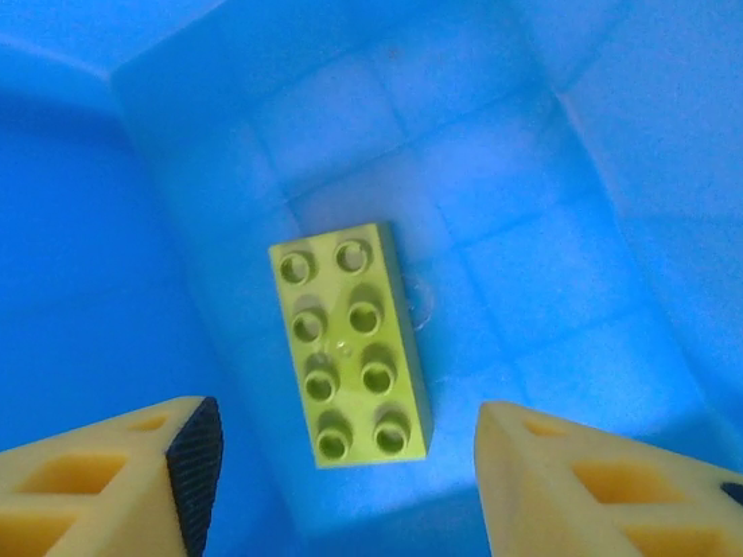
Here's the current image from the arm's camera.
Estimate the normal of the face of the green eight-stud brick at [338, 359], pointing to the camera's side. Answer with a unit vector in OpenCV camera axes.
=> x=-0.22, y=0.11, z=-0.97
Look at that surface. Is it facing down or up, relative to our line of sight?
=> down
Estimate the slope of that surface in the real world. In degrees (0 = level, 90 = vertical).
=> 2°
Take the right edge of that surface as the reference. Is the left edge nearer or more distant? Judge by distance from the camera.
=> more distant
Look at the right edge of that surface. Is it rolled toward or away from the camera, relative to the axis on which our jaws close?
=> toward the camera
